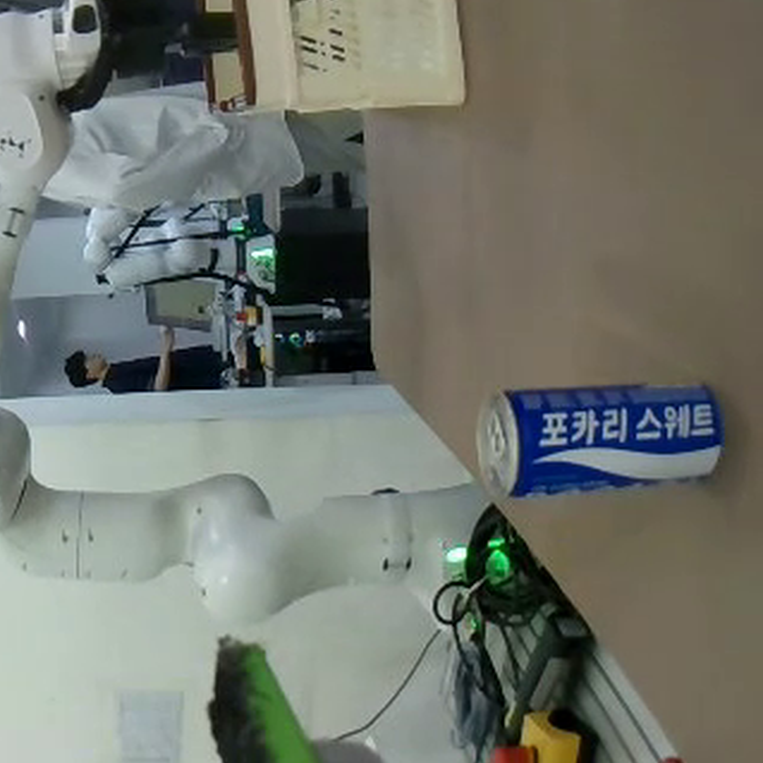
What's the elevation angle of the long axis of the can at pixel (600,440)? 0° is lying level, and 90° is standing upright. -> 88°
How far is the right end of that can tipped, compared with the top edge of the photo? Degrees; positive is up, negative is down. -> 4
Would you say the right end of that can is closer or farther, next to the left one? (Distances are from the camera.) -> farther
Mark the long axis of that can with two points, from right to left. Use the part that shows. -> (720,431) and (478,449)
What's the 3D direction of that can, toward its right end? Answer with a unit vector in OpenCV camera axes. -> x=0.97, y=-0.06, z=0.23
